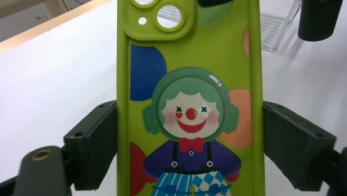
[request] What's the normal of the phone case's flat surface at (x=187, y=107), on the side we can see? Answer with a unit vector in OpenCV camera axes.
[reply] x=0.00, y=-0.04, z=-1.00
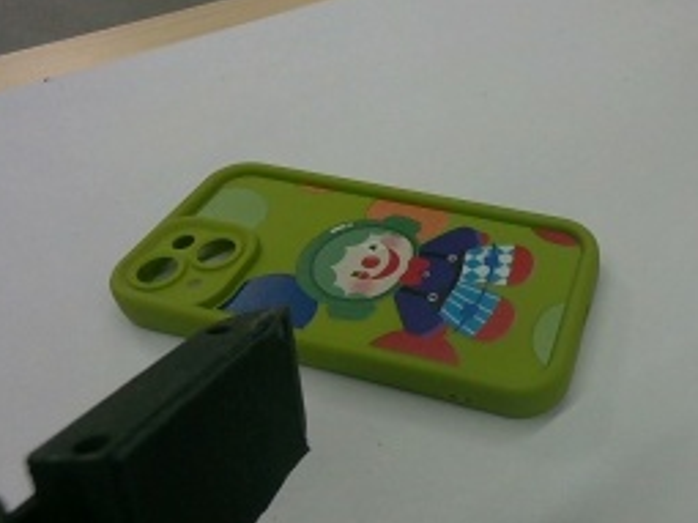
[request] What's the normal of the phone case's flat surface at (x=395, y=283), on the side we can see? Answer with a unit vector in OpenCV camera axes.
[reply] x=-0.20, y=-0.71, z=-0.68
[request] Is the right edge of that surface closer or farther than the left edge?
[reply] Closer.
